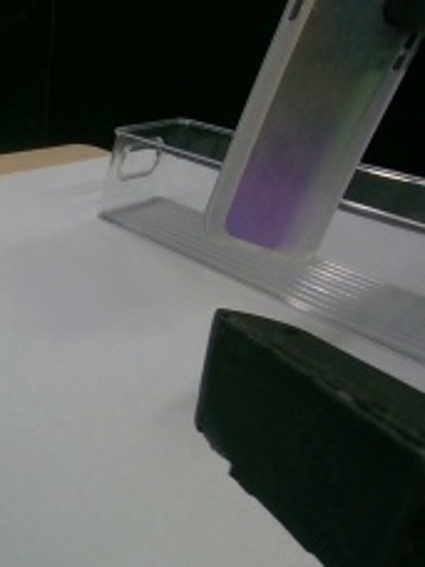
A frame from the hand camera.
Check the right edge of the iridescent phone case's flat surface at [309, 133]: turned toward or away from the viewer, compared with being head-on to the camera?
Away from the viewer

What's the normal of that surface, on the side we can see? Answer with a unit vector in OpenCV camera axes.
[0.70, 0.32, -0.64]

